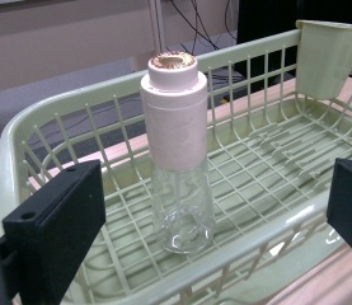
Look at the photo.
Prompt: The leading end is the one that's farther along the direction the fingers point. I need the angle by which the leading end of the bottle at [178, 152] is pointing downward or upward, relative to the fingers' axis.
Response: 73° down

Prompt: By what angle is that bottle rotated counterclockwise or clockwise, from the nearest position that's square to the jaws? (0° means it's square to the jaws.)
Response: 3° CCW

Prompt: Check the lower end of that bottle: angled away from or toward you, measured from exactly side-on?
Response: away

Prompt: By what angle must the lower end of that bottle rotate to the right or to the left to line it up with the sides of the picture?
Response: turn it 5° left

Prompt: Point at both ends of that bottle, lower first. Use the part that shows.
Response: [187, 253] and [169, 51]

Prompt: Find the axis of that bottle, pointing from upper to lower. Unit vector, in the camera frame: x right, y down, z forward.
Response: (0.08, 0.82, 0.56)

